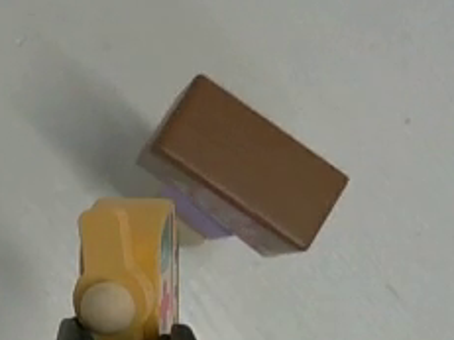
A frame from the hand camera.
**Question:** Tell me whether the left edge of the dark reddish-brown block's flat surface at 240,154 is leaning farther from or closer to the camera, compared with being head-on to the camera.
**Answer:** Closer.

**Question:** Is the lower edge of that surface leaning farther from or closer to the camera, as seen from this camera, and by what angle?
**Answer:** 3° closer.

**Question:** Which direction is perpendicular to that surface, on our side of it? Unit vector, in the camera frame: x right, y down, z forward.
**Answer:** [0.20, -0.03, -0.98]

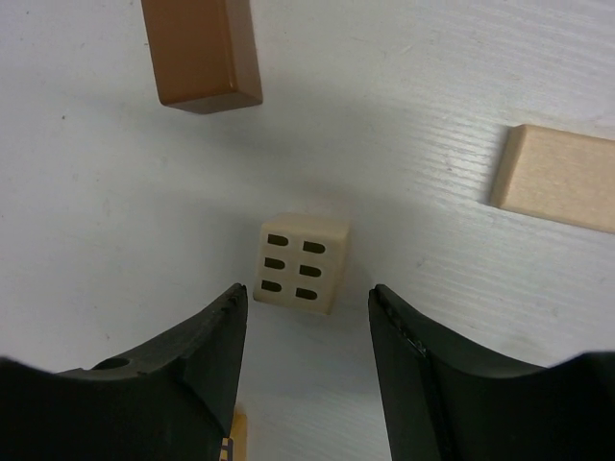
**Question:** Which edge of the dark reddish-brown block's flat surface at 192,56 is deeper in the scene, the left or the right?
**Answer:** Left.

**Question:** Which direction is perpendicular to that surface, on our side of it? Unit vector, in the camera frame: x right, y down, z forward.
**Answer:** [-0.20, 0.19, -0.96]

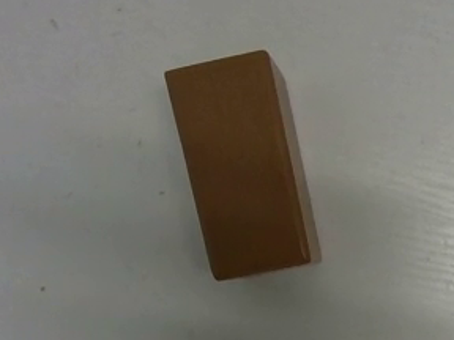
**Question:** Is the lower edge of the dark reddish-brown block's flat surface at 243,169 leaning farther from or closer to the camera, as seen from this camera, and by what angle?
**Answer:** 8° closer.

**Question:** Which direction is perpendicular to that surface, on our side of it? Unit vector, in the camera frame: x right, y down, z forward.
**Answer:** [-0.24, -0.13, -0.96]

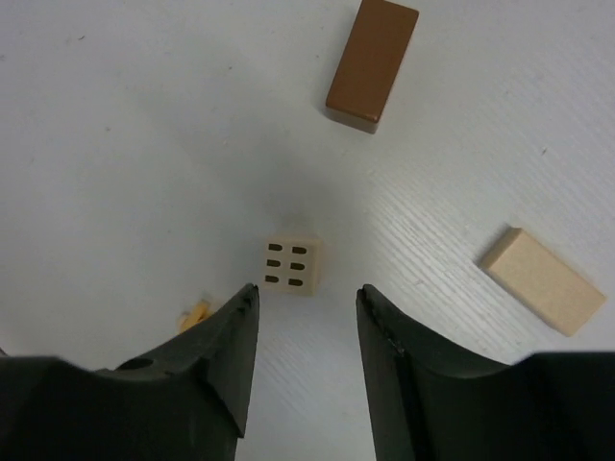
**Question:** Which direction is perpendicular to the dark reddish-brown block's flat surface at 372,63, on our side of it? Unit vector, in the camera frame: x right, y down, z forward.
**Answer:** [-0.13, 0.05, -0.99]

